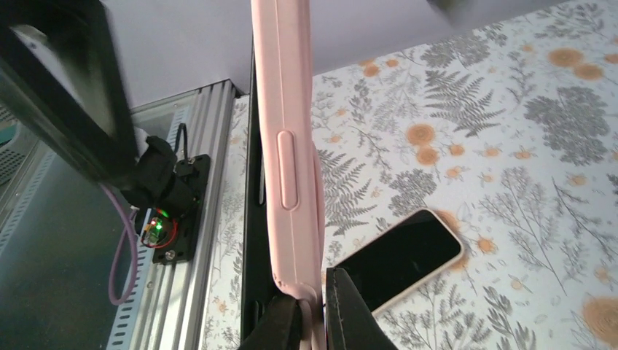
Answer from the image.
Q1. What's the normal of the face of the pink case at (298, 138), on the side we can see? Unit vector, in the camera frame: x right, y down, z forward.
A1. [0.04, 0.07, -1.00]

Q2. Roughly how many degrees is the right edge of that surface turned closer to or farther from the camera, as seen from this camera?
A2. 1° farther from the camera

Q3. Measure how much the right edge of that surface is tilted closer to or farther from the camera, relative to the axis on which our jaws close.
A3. 5° farther from the camera

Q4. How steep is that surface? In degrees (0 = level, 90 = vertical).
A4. 43°

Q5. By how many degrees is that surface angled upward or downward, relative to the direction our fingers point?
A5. 21° upward

